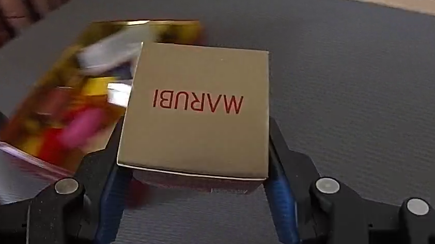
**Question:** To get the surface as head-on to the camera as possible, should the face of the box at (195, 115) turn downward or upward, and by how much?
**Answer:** turn it down by 15 deg

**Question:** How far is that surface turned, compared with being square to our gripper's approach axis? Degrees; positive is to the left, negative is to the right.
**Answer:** 0

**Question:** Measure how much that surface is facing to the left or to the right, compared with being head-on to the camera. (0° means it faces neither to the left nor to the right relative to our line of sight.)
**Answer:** 0 deg

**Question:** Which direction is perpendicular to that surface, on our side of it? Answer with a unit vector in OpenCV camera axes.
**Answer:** x=0.06, y=-0.24, z=-0.97

